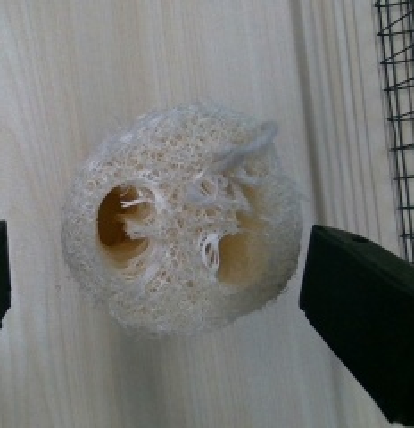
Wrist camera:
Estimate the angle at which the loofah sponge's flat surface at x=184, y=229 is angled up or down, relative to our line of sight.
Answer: 15° down
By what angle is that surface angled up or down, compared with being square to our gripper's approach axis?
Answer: 5° up
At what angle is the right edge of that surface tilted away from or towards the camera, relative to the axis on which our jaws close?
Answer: 3° towards the camera
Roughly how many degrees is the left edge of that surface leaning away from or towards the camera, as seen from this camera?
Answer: 7° towards the camera
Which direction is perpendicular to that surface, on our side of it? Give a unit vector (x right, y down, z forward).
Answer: x=0.17, y=0.22, z=-0.96
